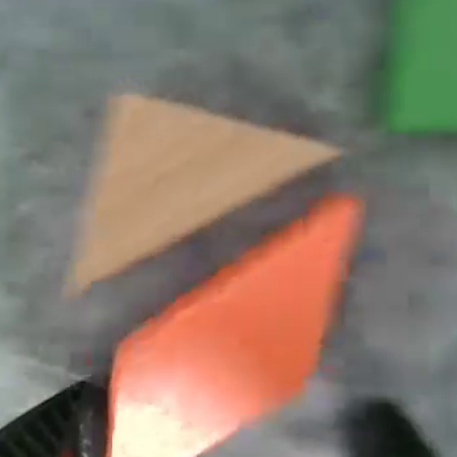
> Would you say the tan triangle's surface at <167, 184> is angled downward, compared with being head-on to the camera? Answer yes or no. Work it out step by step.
Normal (right, down, forward): x=-0.02, y=0.31, z=-0.95
Result: Yes.
